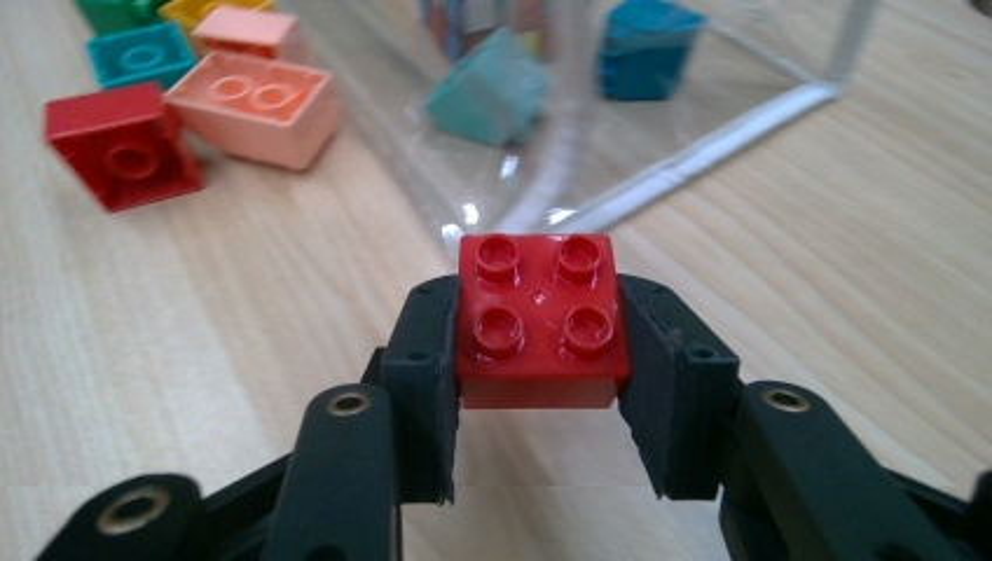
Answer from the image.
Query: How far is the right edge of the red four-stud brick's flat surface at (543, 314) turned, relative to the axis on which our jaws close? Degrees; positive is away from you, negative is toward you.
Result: -1
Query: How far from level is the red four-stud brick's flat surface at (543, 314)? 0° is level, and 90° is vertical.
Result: 4 degrees
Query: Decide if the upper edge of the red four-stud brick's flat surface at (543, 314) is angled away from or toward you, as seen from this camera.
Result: away from me
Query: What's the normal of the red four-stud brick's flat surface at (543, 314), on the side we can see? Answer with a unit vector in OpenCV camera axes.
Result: (-0.01, -0.53, -0.85)
